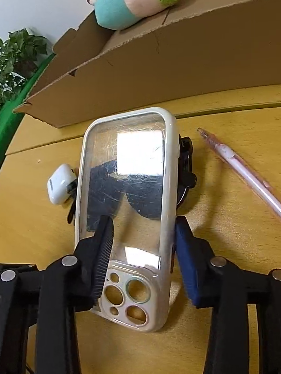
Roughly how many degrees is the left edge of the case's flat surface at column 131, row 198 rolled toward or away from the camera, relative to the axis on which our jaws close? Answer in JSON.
{"direction": "away", "degrees": 32}

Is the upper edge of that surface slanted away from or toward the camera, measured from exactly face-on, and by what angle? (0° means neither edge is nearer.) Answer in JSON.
{"direction": "away", "degrees": 5}

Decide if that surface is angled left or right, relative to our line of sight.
left

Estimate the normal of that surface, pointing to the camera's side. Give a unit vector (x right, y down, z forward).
[-0.53, -0.11, -0.84]

